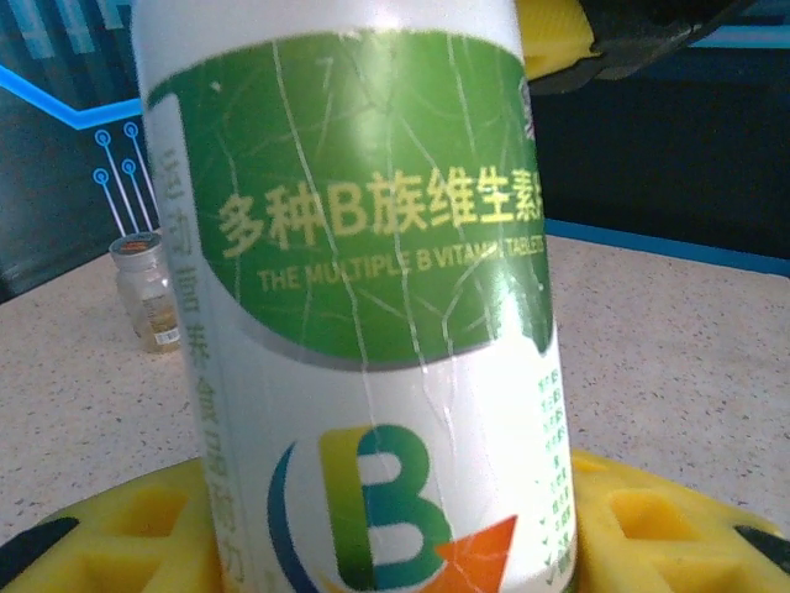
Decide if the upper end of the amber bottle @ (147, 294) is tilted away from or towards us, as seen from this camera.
Towards us.

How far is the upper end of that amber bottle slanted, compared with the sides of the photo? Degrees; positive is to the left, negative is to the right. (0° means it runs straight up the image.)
13

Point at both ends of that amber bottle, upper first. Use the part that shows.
(133, 234) and (161, 353)

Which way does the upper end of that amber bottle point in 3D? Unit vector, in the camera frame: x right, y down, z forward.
(0.00, -0.90, -0.43)

